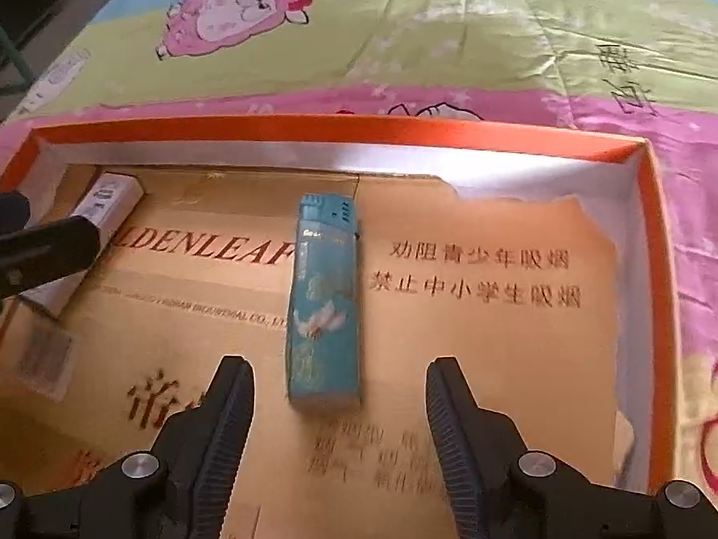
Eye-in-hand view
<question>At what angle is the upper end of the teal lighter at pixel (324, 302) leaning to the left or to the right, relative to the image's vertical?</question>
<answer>right by 2 degrees</answer>
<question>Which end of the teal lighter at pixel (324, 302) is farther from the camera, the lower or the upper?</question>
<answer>upper</answer>
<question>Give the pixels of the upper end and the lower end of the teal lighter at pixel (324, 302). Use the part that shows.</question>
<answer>(329, 194) and (321, 410)</answer>
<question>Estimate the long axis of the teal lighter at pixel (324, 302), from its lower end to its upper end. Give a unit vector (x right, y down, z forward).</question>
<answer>[-0.01, -0.82, 0.57]</answer>
